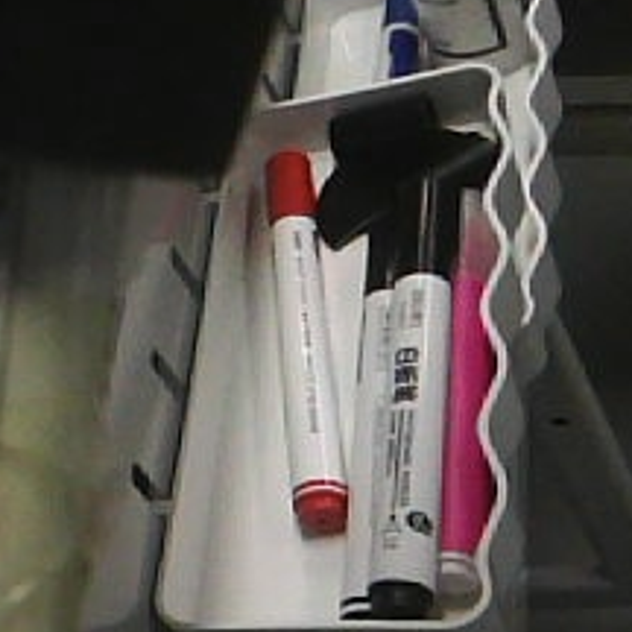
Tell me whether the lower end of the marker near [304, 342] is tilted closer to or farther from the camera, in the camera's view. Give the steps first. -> Ends: lower [325, 534]; upper [283, 150]
Axis, upper to lower (right, down, forward): (0.09, 0.75, -0.65)
Result: Closer to the camera.
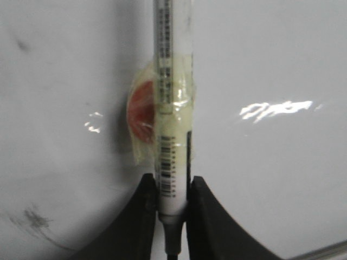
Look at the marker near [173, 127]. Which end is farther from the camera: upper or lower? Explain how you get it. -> Ends: upper [176, 0]; lower [170, 258]
Axis, lower to upper (right, down, forward): (0.02, -0.98, -0.17)
Result: The lower end.
